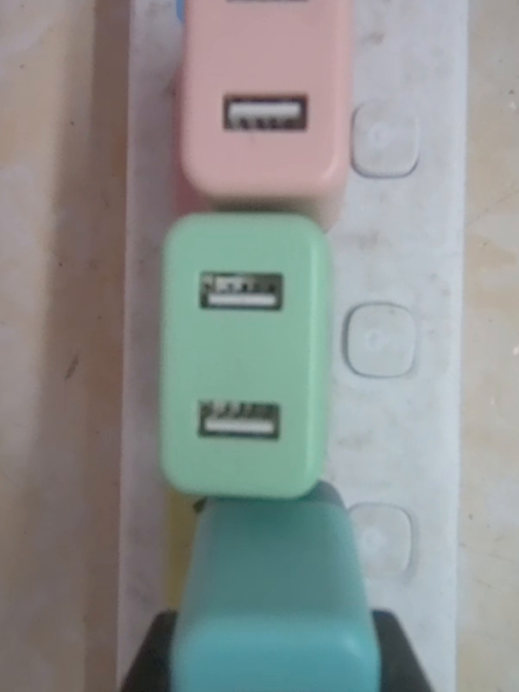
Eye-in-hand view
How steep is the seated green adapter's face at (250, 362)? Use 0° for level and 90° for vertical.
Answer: 2°
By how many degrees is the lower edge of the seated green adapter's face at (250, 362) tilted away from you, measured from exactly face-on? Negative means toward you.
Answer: 5
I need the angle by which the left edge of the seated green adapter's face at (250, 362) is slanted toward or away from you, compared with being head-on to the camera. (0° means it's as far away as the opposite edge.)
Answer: 6° away
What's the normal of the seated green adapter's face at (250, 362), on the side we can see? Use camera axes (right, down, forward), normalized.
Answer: (-0.09, 0.07, -0.99)
